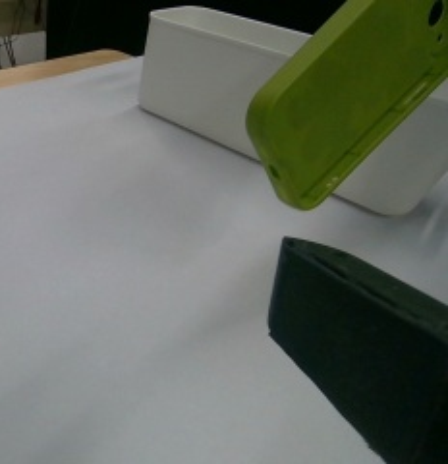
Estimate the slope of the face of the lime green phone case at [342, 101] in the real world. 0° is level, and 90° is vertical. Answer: 75 degrees.
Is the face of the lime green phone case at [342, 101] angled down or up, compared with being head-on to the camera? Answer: Down.
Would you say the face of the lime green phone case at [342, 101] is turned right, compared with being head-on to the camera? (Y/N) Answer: Y
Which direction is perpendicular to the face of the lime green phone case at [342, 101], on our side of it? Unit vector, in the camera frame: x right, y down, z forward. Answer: x=0.70, y=0.39, z=-0.60
